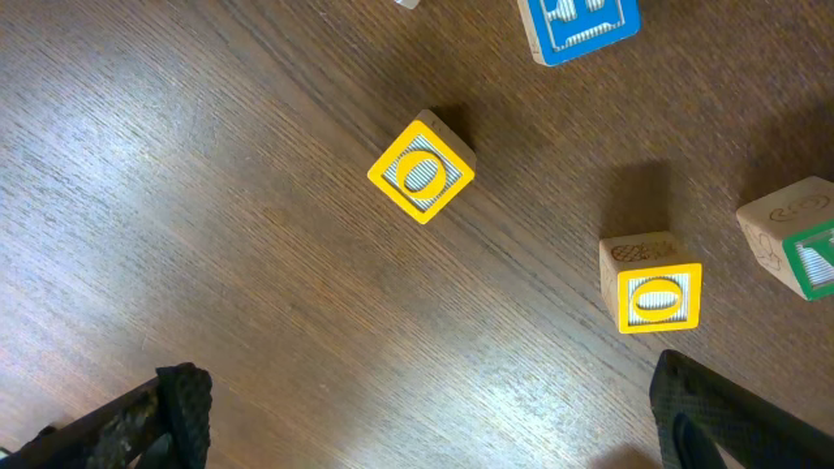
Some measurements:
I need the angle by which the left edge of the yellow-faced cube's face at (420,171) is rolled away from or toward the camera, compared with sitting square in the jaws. Away by 7°.
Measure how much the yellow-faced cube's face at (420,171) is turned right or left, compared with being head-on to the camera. Left by 7°.
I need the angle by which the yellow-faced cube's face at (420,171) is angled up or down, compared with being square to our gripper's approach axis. Up by 3°.
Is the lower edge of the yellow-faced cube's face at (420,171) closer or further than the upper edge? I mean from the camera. Further.
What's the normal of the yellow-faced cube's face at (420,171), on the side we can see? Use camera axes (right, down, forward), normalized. [-0.12, 0.39, -0.91]
